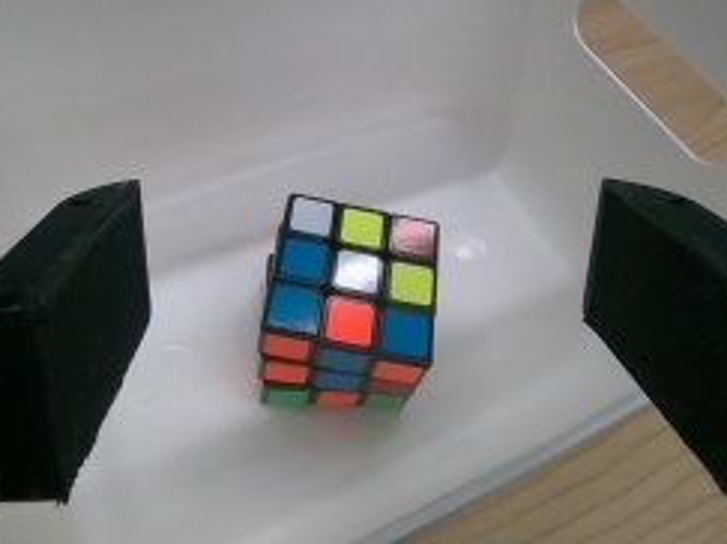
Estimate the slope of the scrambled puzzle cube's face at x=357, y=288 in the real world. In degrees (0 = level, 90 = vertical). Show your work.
Normal (right, down, forward): [0.19, -0.45, -0.87]
Up: [0.17, -0.47, -0.87]
Result: 2 degrees
